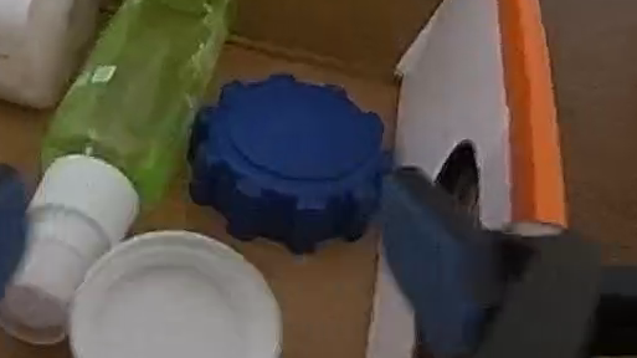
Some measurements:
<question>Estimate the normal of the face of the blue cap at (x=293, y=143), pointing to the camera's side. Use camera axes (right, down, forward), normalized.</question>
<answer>x=0.24, y=-0.66, z=-0.71</answer>
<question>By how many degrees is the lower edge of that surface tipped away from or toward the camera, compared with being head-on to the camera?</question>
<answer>45 deg toward.</answer>
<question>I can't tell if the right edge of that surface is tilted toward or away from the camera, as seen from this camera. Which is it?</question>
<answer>Away.</answer>
